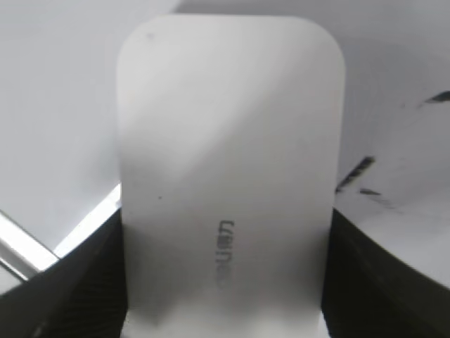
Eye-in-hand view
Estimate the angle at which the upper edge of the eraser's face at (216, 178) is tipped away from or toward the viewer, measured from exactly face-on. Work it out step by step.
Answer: Normal (right, down, forward): [-0.02, 0.23, -0.97]
Result: Toward by 15 degrees
